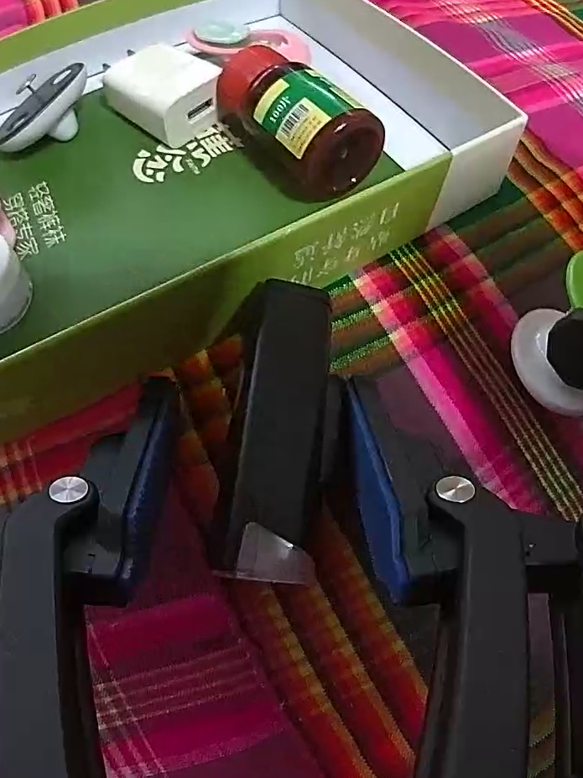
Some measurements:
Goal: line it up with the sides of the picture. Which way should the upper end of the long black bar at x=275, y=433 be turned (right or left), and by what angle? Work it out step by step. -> Ends: upper x=292, y=282; lower x=256, y=582
Result: turn it 7 deg left
